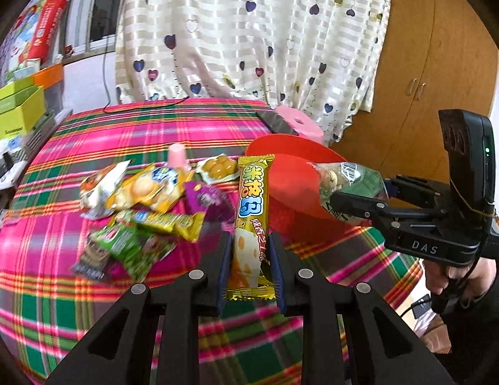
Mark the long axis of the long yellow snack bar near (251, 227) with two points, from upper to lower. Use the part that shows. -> (255, 153) and (245, 300)
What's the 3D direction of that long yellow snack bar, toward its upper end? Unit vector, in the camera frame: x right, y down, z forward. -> x=0.06, y=-0.81, z=0.58
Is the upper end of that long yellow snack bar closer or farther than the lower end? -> farther
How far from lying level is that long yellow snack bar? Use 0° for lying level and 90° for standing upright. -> 12°
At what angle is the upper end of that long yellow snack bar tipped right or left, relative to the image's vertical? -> right by 4°
